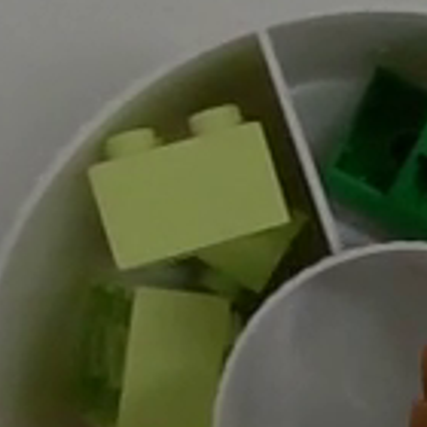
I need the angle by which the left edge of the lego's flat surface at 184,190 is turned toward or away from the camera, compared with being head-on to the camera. Away by 8°.
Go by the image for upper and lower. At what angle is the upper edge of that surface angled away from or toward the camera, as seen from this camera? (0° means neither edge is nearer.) Away by 4°.
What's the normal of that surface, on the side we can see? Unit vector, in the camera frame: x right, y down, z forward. x=-0.11, y=-0.04, z=-0.99
